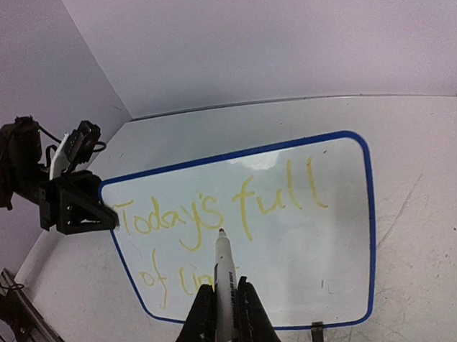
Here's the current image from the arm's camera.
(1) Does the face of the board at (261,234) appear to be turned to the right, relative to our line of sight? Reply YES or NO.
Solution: NO
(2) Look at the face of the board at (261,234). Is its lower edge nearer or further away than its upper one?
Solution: further away
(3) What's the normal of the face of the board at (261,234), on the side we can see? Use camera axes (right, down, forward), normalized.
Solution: x=-0.27, y=0.20, z=-0.94
